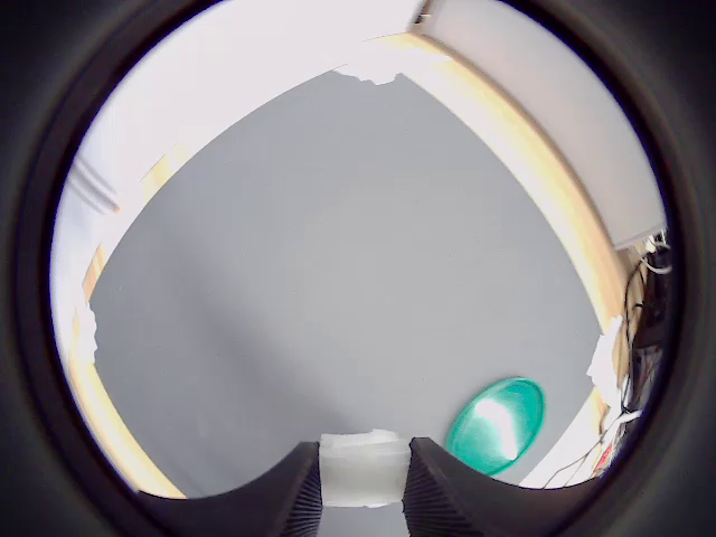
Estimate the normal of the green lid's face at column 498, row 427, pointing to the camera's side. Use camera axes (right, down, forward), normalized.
x=0.07, y=-0.18, z=-0.98
